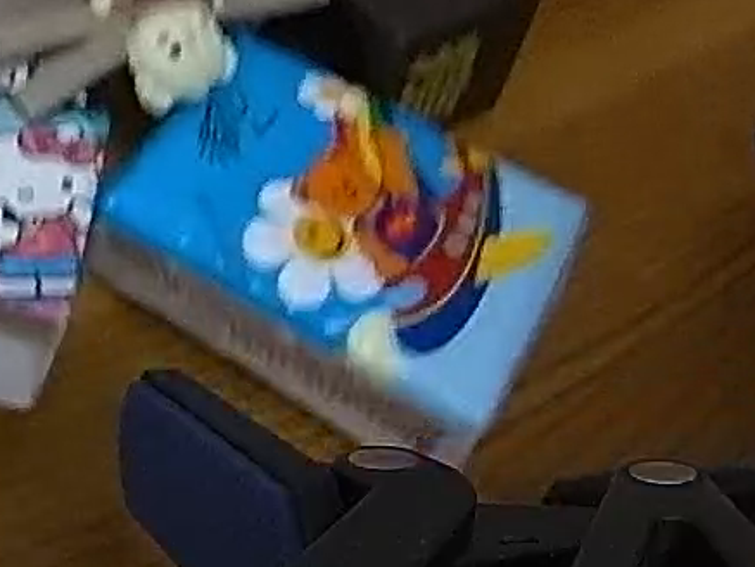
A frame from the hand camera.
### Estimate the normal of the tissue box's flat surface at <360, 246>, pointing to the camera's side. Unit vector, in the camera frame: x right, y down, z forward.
[0.28, -0.57, -0.78]

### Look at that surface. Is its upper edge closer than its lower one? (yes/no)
no

